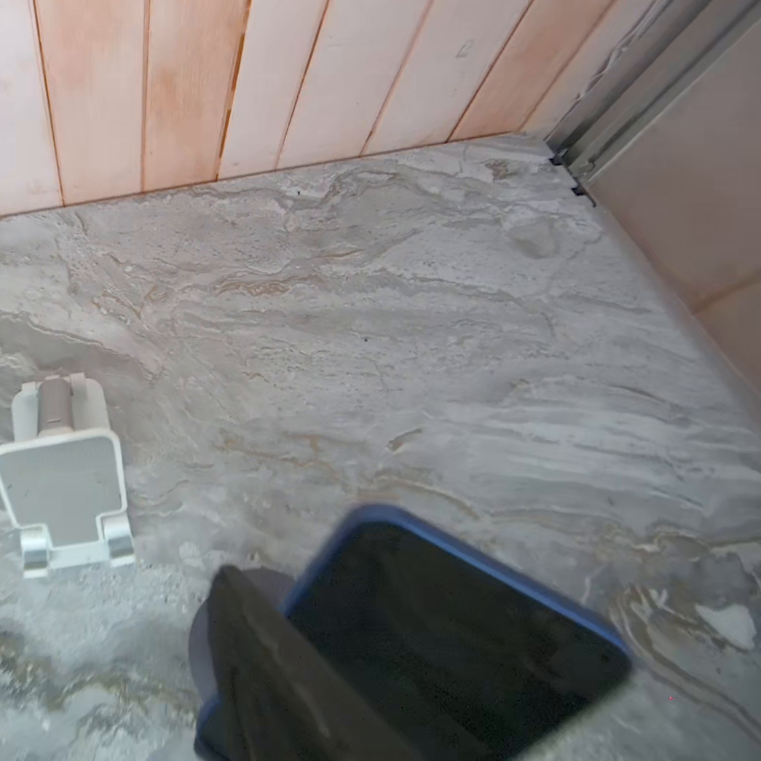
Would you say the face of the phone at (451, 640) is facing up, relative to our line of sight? No
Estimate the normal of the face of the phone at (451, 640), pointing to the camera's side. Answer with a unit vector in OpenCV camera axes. (0.04, 0.41, -0.91)
